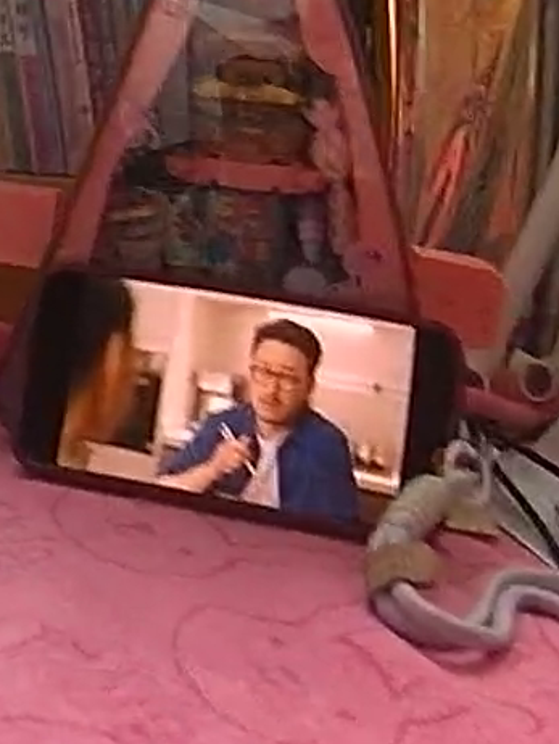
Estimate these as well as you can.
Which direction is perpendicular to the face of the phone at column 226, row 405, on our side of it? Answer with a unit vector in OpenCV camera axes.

[0.04, -0.23, -0.97]

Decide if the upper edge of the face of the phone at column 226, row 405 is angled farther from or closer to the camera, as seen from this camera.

farther

